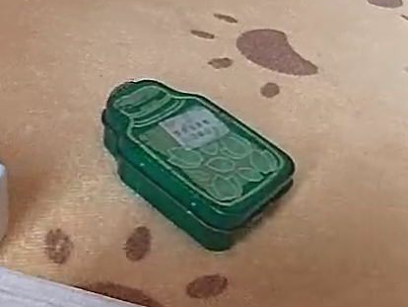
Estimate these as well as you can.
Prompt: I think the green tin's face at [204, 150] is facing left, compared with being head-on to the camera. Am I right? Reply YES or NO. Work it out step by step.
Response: Normal (right, down, forward): (0.21, -0.72, -0.66)
Result: NO

